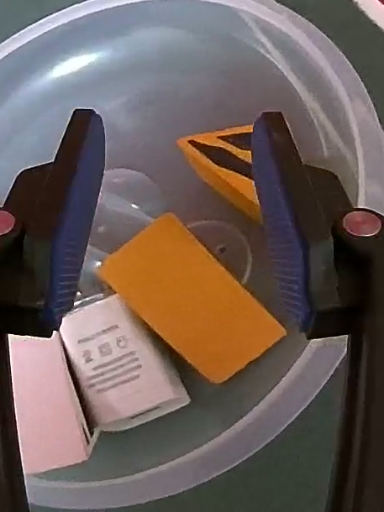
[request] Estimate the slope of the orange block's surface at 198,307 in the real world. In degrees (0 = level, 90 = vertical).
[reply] 35°.
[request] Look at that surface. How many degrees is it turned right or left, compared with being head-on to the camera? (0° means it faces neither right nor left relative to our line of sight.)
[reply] Right by 2°.
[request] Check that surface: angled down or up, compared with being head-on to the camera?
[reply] Down.
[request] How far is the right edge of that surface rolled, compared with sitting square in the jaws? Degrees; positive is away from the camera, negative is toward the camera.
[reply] -1
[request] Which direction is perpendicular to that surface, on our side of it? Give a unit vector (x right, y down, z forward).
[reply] x=0.03, y=0.11, z=-0.99
